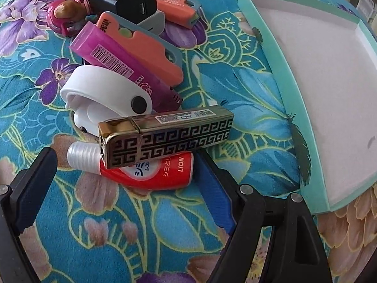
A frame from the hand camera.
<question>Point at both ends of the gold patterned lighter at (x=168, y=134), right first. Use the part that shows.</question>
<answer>(x=234, y=118) and (x=100, y=147)</answer>
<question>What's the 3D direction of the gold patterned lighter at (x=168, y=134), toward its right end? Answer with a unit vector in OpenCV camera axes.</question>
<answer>[0.83, -0.20, 0.53]</answer>
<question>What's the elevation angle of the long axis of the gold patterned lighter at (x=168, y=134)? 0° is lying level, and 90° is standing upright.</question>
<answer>18°</answer>
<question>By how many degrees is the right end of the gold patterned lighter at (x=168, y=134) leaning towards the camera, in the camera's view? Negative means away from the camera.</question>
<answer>-30</answer>
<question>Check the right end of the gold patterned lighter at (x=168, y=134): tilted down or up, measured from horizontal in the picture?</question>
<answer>up</answer>
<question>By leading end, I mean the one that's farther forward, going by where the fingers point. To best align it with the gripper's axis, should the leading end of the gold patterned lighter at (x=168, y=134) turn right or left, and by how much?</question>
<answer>turn it 74° left</answer>
